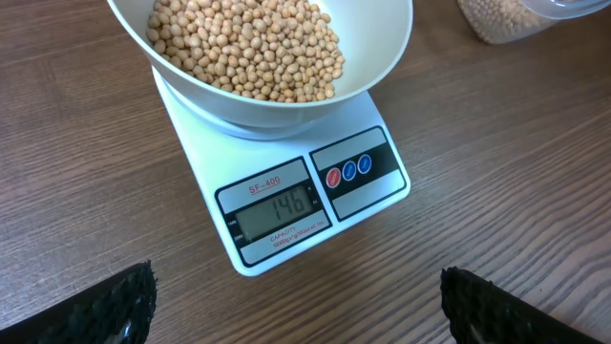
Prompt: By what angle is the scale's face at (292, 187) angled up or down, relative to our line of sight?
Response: 8 deg up.

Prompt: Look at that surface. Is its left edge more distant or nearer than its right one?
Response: Nearer.

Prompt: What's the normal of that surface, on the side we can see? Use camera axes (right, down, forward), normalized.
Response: x=0.29, y=-0.18, z=-0.94

